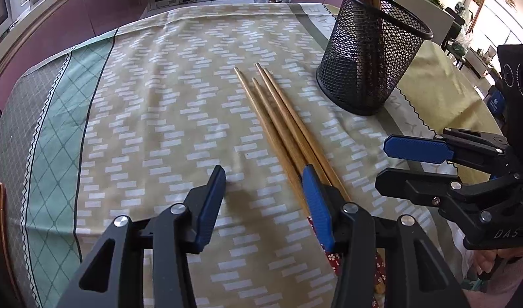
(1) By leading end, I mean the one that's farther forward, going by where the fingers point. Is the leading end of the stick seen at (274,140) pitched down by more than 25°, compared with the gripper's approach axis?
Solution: No.
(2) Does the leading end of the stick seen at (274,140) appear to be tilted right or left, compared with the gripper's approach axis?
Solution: Left.
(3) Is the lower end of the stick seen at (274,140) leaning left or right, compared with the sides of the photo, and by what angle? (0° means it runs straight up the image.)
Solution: Right by 27°.
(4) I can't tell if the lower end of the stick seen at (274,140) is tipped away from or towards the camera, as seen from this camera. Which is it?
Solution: Towards the camera.
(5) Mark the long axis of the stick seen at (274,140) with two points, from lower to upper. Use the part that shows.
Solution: (311,214) and (236,66)
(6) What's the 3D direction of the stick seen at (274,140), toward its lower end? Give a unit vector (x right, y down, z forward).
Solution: (0.38, 0.84, -0.40)
